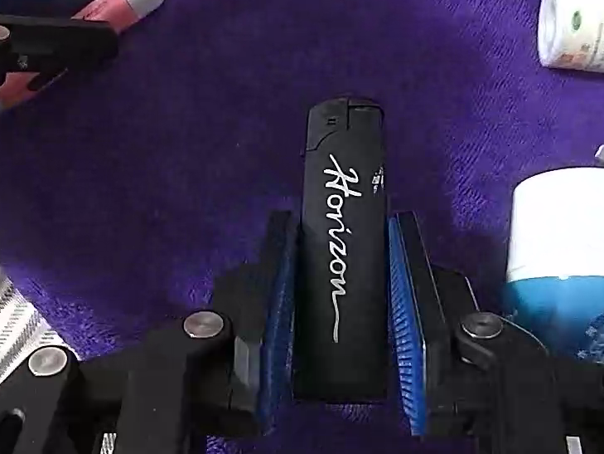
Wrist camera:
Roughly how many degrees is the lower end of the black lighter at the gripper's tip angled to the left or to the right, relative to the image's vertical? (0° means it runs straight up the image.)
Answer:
Left by 1 degree
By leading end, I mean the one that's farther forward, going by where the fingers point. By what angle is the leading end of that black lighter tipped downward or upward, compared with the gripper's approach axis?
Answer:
Up by 44 degrees
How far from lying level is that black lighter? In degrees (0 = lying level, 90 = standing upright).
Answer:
3 degrees
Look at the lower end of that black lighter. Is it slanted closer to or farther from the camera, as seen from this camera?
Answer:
Closer
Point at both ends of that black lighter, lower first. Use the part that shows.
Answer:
x=340, y=402 and x=345, y=98
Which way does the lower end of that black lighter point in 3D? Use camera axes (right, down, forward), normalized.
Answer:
(-0.05, 0.96, -0.28)
